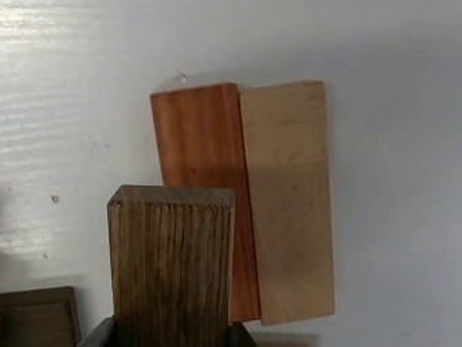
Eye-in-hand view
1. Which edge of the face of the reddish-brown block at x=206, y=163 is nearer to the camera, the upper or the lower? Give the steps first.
Normal (right, down, forward): (0.16, 0.18, -0.97)
Result: the upper edge
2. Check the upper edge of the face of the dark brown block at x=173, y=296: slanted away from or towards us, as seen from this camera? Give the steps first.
Normal (right, down, forward): (-0.03, 0.26, -0.97)
Result: towards us
